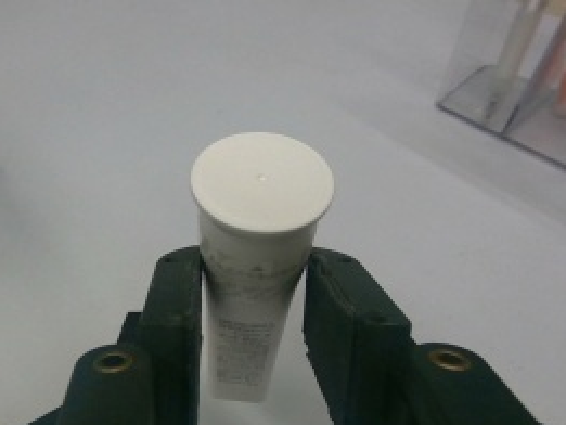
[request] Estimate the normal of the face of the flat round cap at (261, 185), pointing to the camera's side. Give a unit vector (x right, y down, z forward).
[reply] (0.11, -0.62, -0.78)
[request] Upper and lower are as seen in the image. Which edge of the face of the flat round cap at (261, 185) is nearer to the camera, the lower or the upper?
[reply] the lower edge
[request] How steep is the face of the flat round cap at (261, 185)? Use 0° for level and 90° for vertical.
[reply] 4 deg
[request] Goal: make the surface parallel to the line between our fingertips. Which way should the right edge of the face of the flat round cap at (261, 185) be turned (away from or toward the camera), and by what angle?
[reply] turn it 1 deg away from the camera
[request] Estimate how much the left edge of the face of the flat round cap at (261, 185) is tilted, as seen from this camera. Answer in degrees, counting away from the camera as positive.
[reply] -5
